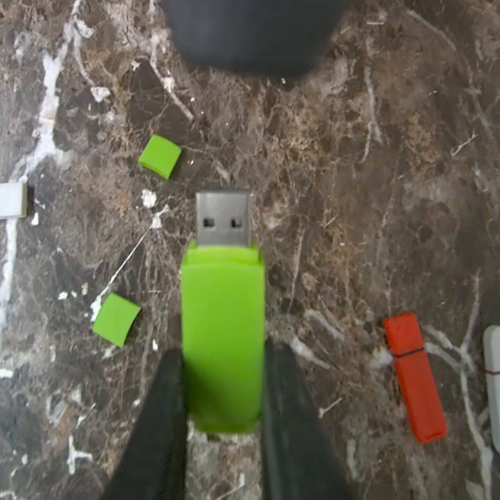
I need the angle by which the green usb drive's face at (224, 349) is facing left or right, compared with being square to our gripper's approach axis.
0 degrees

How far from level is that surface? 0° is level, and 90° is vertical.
25 degrees

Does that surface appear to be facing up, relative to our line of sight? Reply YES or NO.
NO

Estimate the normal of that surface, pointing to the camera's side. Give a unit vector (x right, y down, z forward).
(0.05, 0.37, -0.93)

